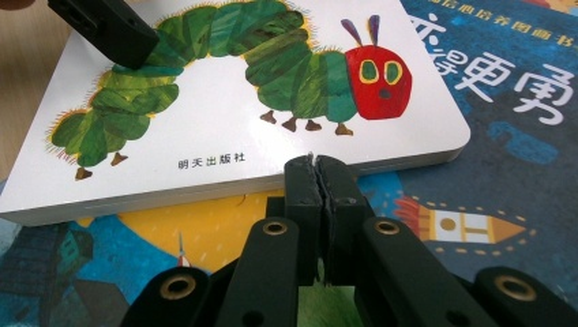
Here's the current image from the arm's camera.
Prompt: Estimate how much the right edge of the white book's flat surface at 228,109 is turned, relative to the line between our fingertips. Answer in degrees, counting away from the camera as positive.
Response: -5

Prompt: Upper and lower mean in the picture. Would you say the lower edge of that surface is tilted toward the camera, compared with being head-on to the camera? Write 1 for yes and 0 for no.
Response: 1

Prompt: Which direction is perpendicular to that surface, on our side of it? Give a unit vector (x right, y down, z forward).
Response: (-0.07, -0.49, -0.87)

